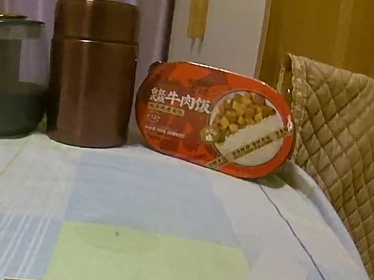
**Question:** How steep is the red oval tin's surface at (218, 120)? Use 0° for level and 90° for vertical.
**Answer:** 74 degrees

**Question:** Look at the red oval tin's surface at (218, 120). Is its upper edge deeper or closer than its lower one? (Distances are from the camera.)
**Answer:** deeper

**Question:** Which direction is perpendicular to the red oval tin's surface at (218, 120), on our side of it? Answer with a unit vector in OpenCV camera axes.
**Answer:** (-0.19, -0.10, -0.98)

